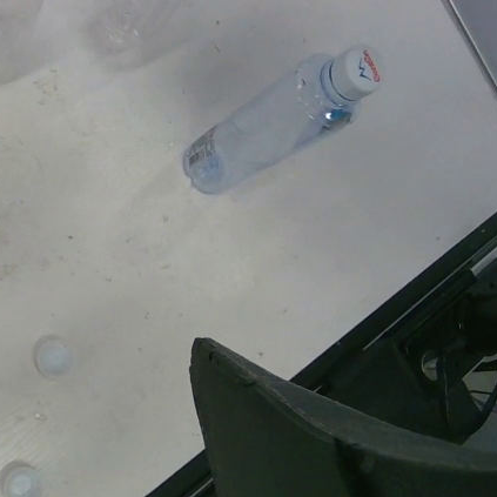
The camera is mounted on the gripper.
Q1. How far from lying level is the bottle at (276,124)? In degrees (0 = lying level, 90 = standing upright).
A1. 86°

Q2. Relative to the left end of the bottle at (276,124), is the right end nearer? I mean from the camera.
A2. yes

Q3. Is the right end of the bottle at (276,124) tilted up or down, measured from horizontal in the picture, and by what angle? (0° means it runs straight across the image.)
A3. up by 33°

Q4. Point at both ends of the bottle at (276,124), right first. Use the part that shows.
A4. (380,58) and (189,180)

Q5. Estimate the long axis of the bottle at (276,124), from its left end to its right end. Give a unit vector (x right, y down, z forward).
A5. x=0.62, y=-0.22, z=-0.75

